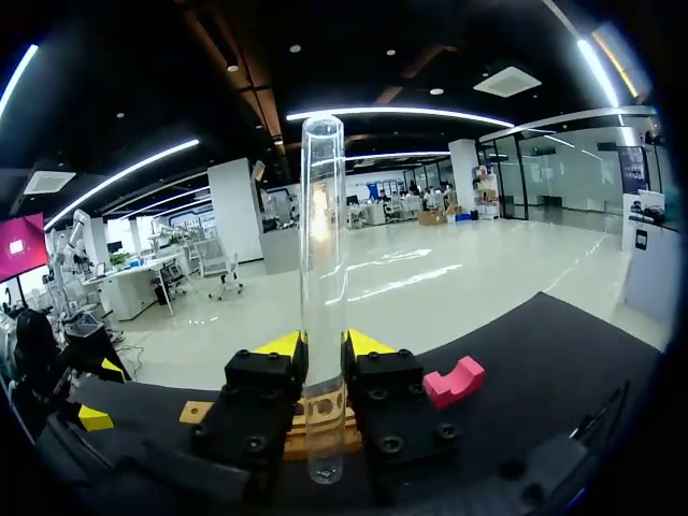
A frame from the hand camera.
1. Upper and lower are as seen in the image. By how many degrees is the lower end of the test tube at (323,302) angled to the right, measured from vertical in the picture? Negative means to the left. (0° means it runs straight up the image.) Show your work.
Ends: lower (326,483); upper (323,116)
Result: 0
